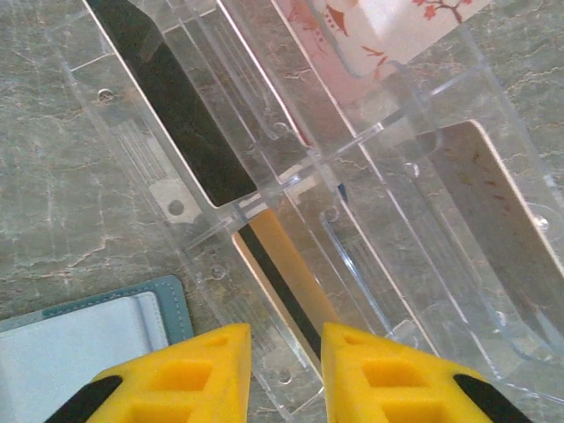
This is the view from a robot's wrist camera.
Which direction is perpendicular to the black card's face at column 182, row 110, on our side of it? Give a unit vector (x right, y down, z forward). x=0.21, y=-0.07, z=-0.98
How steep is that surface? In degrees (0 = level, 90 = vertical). 1°.
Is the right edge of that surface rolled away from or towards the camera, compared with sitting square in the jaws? Away.
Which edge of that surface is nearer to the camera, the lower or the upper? Lower.
